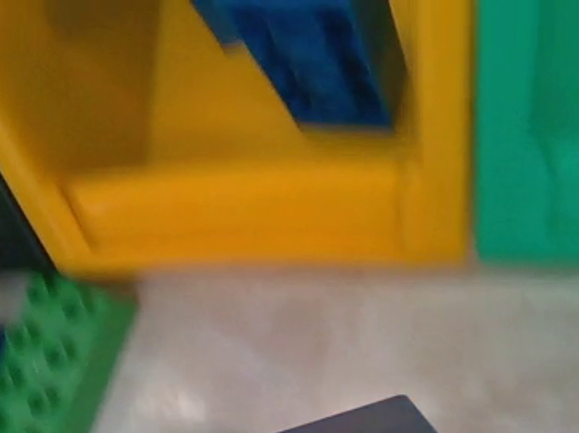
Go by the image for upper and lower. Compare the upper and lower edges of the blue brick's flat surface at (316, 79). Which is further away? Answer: Lower.
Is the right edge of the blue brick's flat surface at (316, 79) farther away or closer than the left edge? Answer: Closer.
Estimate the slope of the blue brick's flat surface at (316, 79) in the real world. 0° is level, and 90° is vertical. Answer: 88°.
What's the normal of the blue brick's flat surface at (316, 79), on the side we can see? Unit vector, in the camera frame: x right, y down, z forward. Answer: [-0.14, 0.94, -0.30]
